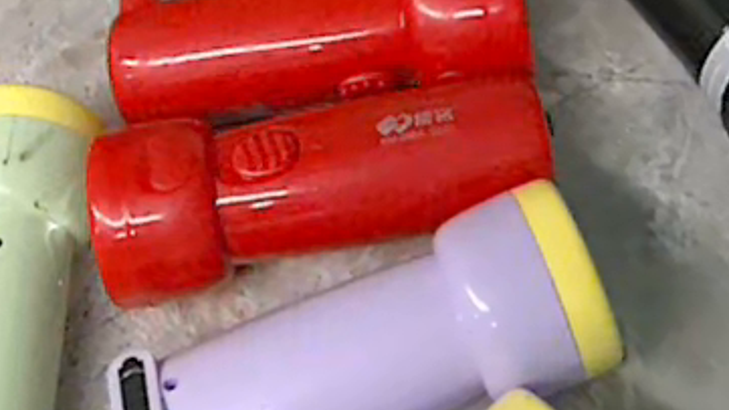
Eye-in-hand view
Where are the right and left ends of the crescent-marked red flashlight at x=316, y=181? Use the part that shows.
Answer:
x=547, y=125 and x=88, y=236
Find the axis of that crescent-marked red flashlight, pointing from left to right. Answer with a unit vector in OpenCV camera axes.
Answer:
x=0.97, y=-0.22, z=-0.03
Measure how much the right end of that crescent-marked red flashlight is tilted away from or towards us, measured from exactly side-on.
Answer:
3 degrees towards us
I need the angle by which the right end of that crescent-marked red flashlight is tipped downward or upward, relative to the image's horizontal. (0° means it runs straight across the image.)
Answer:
14 degrees upward
